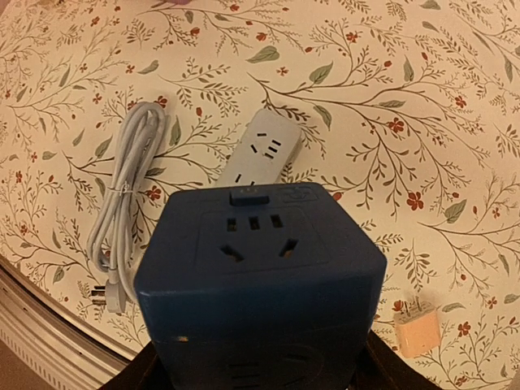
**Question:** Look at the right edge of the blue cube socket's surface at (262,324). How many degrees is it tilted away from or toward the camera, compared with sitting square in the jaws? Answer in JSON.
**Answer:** {"direction": "away", "degrees": 7}

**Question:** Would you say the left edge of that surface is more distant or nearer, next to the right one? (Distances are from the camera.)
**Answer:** nearer

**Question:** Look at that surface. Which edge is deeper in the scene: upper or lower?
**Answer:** lower

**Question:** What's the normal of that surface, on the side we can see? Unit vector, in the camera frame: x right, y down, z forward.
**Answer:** x=0.11, y=0.35, z=-0.93

